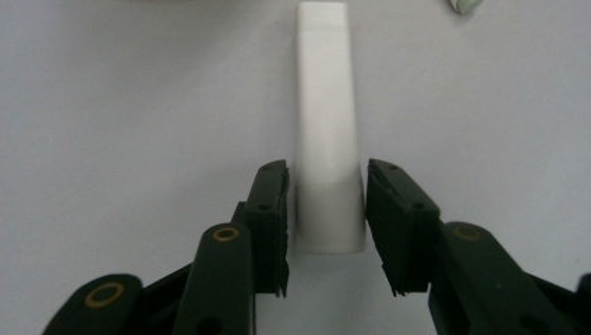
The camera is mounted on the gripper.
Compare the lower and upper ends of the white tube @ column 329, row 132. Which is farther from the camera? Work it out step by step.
Ends: lower column 332, row 253; upper column 325, row 1
Axis, upper to lower (right, down, forward): [0.01, 0.99, -0.16]
Result: upper
